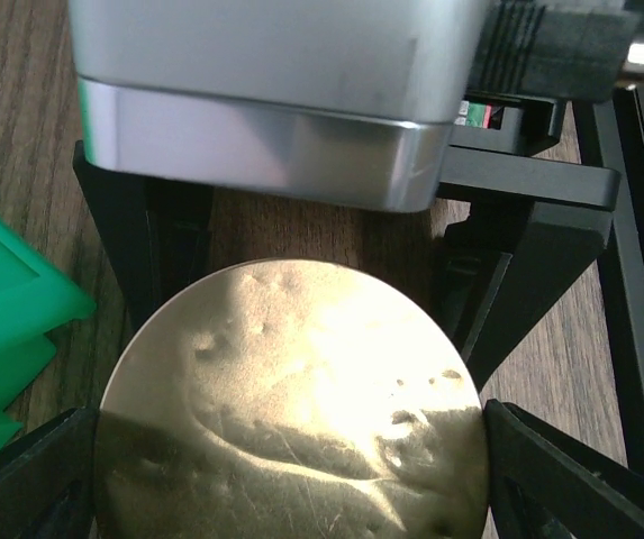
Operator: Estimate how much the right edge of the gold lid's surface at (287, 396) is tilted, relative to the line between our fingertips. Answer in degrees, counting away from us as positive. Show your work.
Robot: Normal (right, down, forward): [0.10, -0.24, -0.97]
Line between the fingertips: [1.00, -0.01, 0.07]
Result: 2
